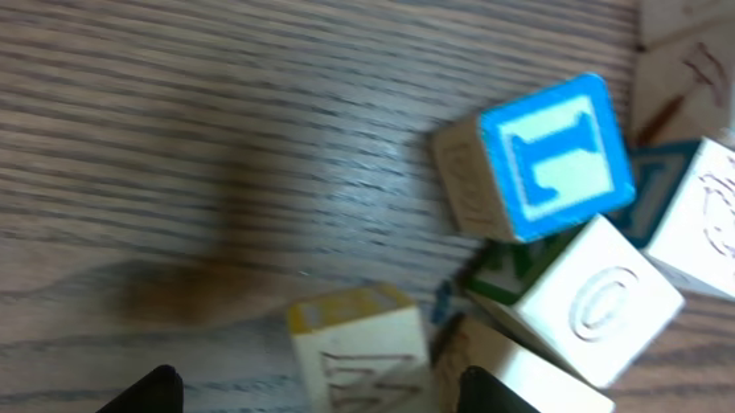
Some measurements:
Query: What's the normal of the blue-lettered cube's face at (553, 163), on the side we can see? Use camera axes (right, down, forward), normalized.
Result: [0.19, 0.02, -0.98]
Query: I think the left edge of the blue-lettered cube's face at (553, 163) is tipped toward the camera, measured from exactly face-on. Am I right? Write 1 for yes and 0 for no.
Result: 1
